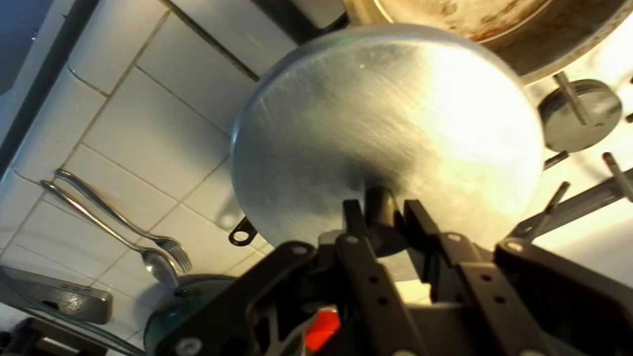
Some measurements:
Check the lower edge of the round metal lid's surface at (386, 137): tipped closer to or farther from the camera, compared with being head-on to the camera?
farther
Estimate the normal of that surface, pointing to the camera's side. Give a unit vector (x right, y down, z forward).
[-0.11, 0.61, -0.78]
